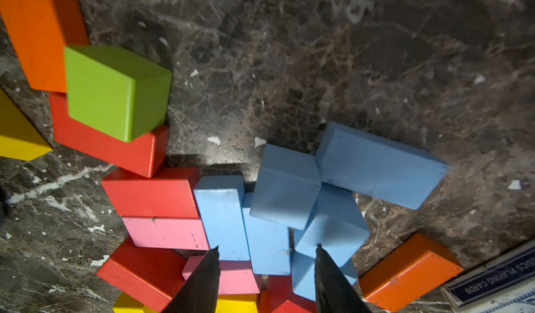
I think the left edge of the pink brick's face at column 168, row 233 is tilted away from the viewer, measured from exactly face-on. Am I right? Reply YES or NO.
YES

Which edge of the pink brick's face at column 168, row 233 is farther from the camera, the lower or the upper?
The lower edge.

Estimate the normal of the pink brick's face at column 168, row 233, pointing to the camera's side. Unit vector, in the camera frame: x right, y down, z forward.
[-0.09, 0.46, -0.88]

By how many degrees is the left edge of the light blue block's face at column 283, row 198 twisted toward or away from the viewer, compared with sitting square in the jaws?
3° away from the viewer.

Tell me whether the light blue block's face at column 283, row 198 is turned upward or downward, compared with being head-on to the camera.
Downward.

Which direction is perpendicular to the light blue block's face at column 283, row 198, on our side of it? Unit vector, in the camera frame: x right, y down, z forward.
[-0.06, 0.45, -0.89]

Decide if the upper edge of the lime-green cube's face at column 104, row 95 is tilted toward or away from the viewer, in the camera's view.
Toward the viewer.

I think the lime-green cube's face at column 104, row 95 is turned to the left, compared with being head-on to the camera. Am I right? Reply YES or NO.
YES

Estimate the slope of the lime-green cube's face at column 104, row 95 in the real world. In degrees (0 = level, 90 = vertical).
1°.

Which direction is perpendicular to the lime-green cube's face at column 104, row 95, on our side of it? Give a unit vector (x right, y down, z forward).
[-0.09, 0.45, -0.89]

